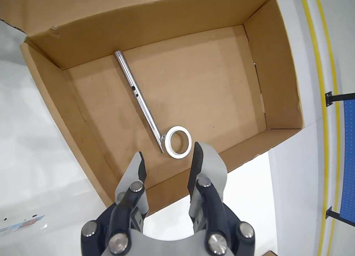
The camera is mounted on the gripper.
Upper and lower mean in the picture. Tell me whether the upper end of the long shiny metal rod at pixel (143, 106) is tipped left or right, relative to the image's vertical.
left

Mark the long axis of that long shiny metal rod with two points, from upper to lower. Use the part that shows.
(116, 51) and (165, 152)

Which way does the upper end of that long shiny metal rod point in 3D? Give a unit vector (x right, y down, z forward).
[-0.39, -0.91, -0.13]

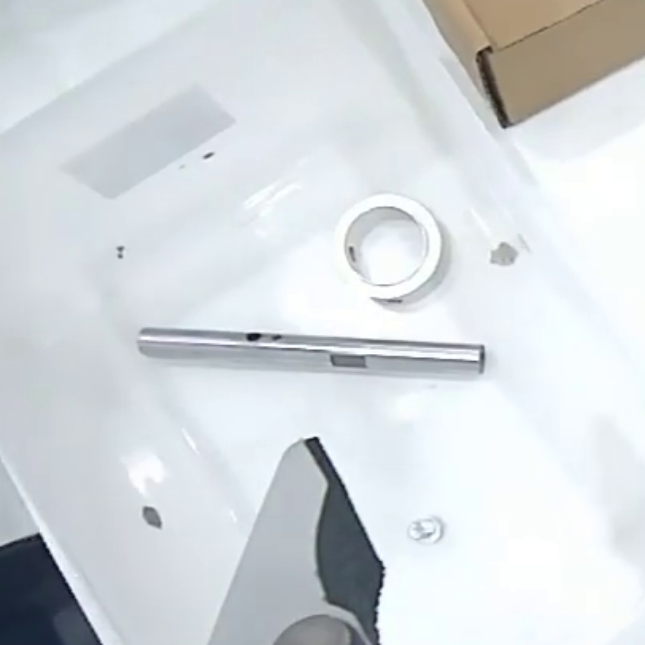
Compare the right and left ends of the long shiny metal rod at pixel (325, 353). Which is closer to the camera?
right

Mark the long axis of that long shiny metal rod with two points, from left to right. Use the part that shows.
(137, 342) and (485, 363)

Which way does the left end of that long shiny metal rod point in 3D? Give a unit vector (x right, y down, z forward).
[-0.92, -0.07, 0.40]

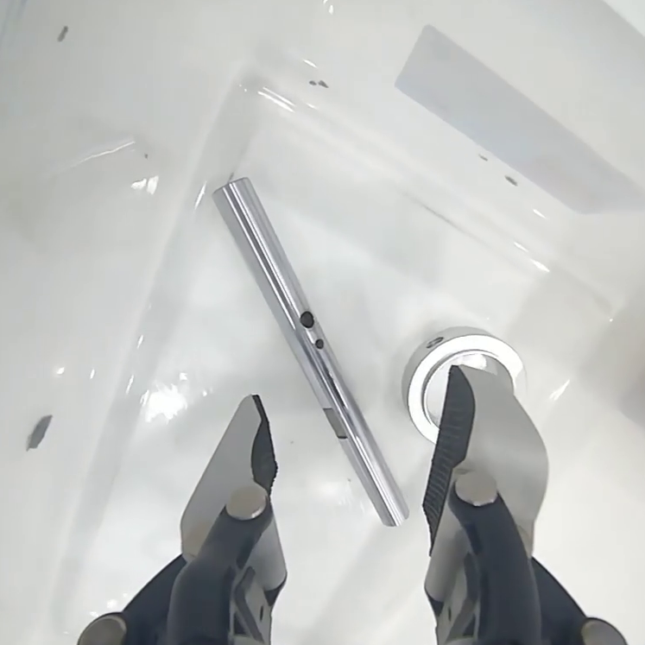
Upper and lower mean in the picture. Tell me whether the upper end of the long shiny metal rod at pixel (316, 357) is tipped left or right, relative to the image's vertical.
left

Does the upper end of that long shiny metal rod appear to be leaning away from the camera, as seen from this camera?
no

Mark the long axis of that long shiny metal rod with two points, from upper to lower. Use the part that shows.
(226, 182) and (399, 524)

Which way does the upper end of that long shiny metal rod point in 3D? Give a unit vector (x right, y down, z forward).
[-0.42, -0.88, -0.19]

